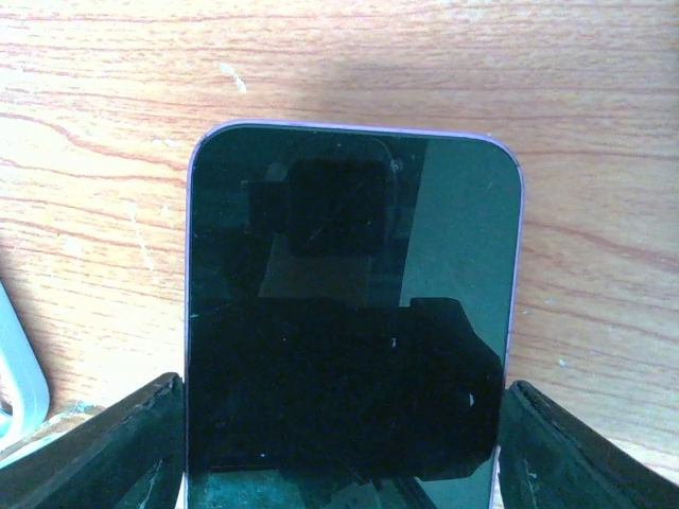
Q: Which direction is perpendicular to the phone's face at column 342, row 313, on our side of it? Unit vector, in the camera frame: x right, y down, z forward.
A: [0.04, 0.04, -1.00]
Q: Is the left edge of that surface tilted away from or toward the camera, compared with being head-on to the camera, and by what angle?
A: Toward the camera by 3 deg.
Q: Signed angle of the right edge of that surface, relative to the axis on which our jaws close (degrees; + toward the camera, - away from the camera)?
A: -3
